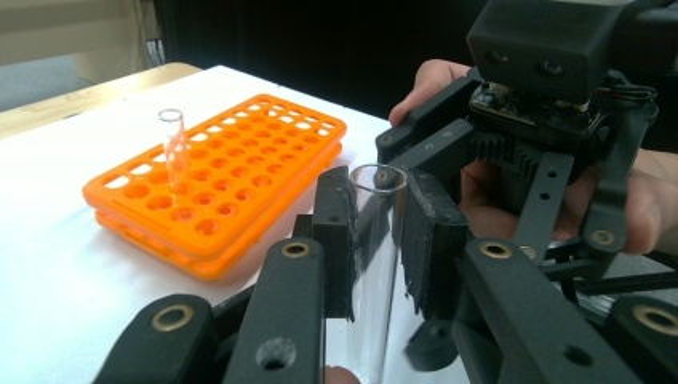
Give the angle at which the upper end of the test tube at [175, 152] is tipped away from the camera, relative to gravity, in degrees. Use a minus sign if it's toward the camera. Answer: -14
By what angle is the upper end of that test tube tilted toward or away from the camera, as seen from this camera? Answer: Toward the camera by 46 degrees.
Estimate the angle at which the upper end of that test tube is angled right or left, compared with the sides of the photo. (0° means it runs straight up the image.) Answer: Left by 6 degrees.
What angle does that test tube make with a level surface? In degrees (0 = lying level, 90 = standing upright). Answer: 76 degrees.
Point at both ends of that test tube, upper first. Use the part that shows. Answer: [171, 109] and [180, 193]
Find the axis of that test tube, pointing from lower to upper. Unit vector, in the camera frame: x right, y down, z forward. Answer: [0.27, -0.62, -0.74]
